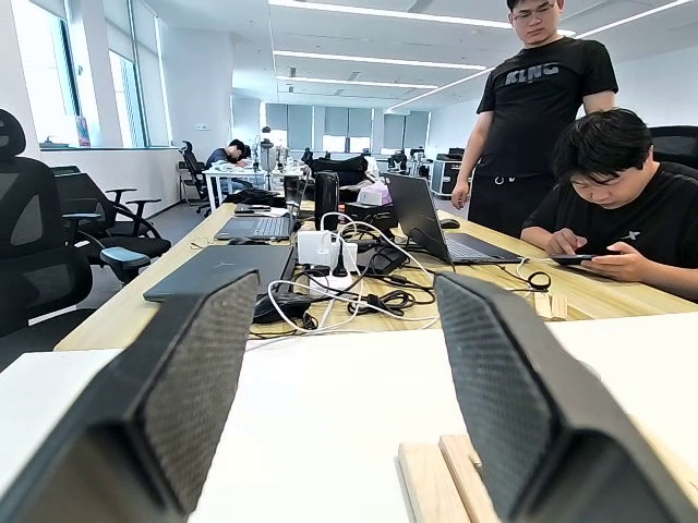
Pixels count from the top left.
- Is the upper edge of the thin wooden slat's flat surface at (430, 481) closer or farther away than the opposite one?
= farther away
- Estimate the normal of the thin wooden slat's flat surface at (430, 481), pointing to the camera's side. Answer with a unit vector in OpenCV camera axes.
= (0.03, -0.95, -0.30)
